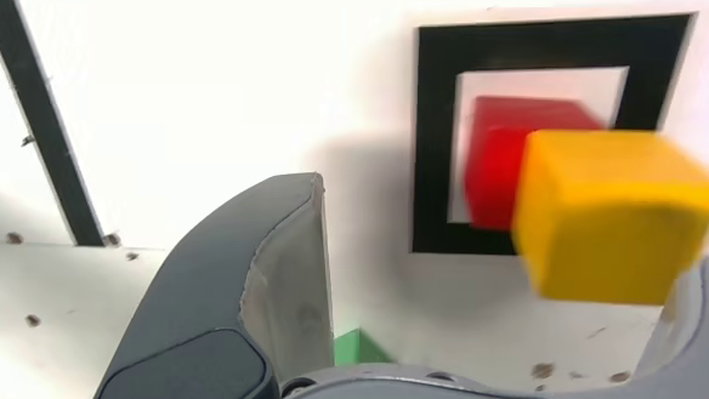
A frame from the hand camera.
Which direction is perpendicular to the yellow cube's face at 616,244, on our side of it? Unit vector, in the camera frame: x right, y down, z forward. [-0.11, 0.46, -0.88]
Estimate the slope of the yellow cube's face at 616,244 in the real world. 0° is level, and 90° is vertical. 1 deg
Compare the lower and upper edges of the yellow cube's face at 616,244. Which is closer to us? upper
